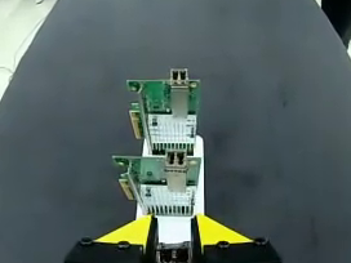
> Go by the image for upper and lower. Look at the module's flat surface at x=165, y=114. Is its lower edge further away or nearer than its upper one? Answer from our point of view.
Further away.
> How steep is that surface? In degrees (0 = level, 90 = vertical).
88 deg.
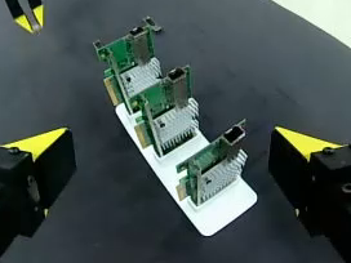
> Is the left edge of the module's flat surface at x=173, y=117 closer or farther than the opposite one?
Closer.
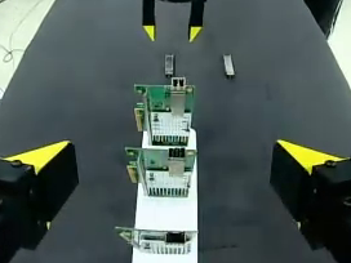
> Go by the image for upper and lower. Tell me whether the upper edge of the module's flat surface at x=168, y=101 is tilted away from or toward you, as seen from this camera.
Toward.
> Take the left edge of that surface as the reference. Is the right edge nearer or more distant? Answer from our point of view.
Nearer.
